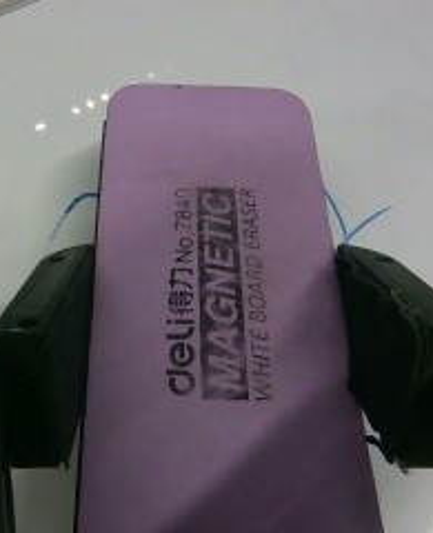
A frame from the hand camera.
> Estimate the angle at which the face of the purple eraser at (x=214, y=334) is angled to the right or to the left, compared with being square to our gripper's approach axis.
4 degrees to the right
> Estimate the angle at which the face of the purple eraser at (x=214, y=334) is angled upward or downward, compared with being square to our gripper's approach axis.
43 degrees upward
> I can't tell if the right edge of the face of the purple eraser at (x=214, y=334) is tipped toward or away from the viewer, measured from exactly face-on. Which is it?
away from the viewer
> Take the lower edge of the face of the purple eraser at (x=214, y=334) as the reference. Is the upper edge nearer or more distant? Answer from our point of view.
more distant
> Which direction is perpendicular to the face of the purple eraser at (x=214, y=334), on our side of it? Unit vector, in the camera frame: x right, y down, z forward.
x=0.14, y=-0.43, z=-0.89
